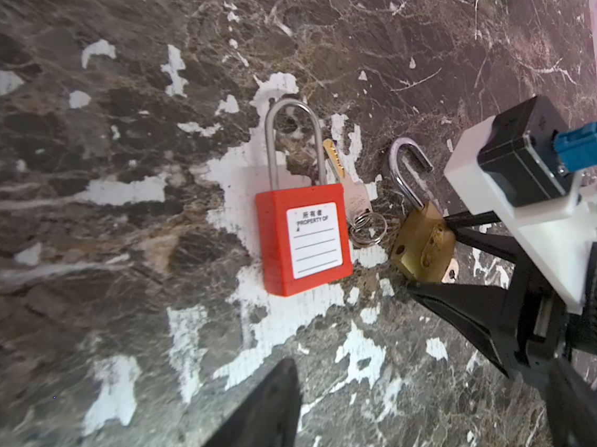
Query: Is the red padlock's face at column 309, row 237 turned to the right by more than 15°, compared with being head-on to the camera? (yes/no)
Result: Yes
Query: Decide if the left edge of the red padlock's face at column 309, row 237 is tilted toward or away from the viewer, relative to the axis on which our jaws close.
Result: Toward the viewer
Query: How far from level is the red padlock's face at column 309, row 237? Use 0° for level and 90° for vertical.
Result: 1°
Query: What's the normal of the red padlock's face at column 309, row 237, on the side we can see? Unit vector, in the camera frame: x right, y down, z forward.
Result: x=0.48, y=-0.01, z=-0.88
